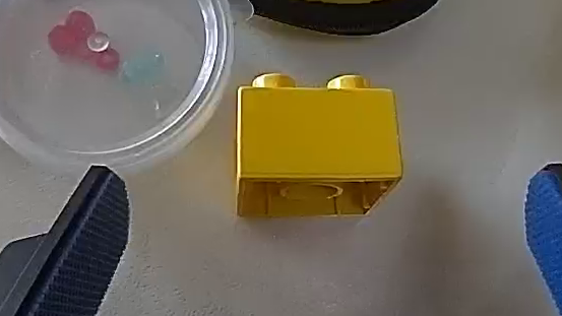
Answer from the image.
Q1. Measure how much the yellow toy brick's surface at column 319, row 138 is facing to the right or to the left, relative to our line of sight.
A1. 8 deg right

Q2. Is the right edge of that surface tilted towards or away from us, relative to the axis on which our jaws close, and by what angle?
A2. 8 deg away

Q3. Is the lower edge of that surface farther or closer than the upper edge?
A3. Closer

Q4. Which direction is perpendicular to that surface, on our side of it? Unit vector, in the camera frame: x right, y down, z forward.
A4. [0.08, -0.31, -0.95]

